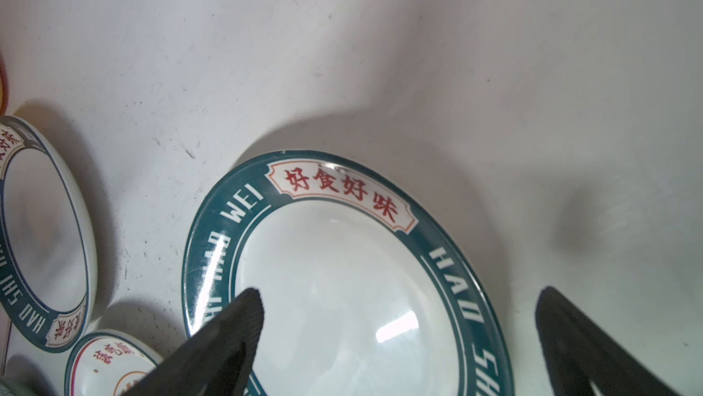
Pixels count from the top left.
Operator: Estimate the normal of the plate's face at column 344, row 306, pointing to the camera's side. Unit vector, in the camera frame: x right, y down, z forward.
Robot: x=-0.47, y=0.28, z=-0.83
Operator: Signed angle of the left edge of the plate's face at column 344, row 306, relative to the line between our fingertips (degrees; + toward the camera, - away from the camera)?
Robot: -19
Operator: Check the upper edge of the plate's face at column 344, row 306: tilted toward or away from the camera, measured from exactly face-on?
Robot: toward
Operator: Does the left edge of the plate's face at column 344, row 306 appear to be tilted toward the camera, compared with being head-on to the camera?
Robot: no
